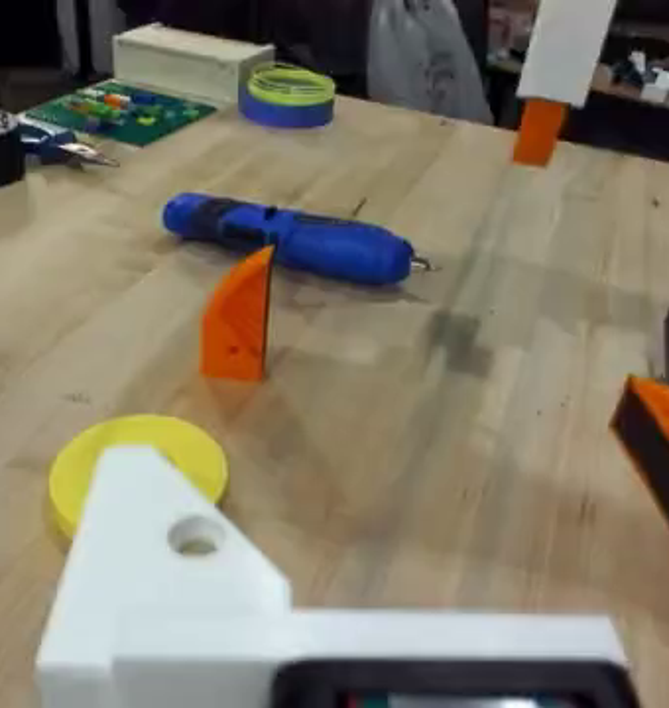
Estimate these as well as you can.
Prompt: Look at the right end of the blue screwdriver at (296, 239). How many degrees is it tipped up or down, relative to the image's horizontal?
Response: down by 14 deg

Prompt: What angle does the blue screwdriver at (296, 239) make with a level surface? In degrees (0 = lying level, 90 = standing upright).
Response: 1 deg

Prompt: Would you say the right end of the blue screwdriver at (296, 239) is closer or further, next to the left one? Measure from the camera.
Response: closer

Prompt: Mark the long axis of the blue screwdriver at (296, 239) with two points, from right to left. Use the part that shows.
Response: (427, 271) and (165, 207)

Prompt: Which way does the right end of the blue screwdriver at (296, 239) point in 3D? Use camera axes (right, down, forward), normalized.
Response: [0.94, 0.27, -0.21]

